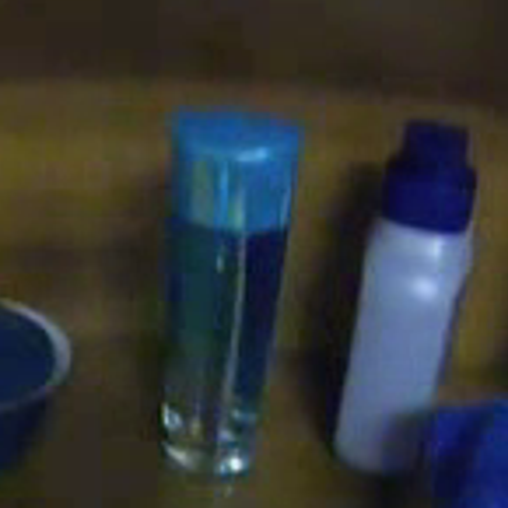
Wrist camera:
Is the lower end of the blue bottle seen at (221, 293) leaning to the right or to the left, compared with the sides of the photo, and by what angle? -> left by 5°
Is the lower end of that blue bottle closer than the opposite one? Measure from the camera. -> no
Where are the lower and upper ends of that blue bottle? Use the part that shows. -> (201, 476) and (234, 110)
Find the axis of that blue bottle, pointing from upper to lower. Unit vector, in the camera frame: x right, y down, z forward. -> (-0.09, 0.84, 0.53)
